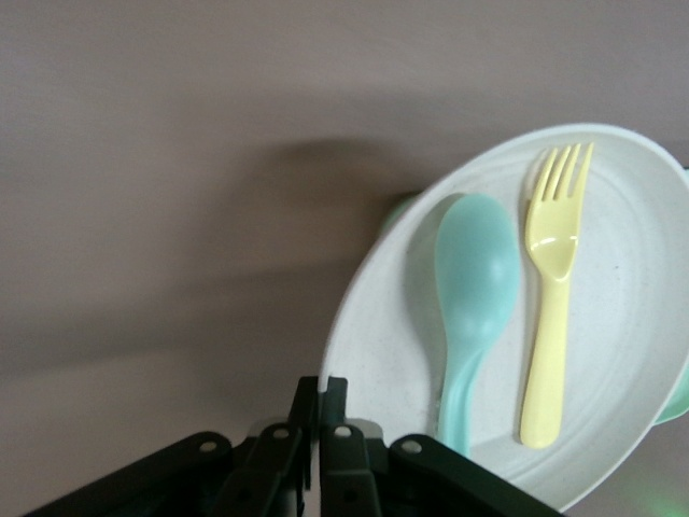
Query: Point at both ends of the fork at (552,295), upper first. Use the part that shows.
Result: (559,144) and (543,450)
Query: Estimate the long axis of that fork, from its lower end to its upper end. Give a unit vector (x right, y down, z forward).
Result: x=-0.12, y=-0.94, z=-0.32
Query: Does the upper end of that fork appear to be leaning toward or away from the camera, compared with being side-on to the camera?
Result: Toward the camera.
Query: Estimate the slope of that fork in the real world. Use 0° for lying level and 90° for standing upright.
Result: 2°.
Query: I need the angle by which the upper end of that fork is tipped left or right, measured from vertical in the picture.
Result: 3° right.
